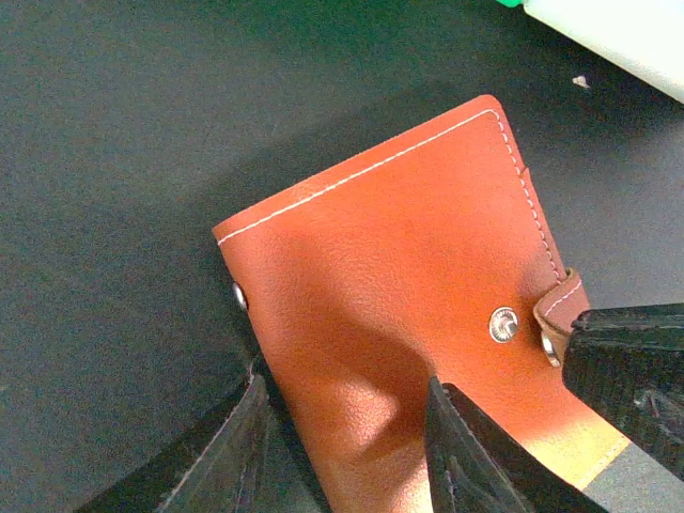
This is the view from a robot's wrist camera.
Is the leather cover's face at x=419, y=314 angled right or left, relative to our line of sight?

Right.

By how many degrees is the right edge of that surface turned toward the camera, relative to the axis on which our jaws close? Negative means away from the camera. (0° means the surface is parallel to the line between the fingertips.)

-17

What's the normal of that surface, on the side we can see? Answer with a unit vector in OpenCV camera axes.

x=0.27, y=-0.01, z=-0.96

